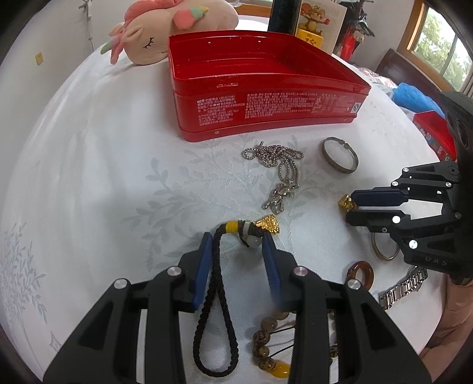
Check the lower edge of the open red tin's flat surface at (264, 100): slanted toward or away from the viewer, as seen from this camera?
away from the viewer
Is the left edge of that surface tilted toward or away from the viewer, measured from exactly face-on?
toward the viewer
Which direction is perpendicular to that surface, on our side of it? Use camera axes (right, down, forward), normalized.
(0.32, 0.83, -0.46)
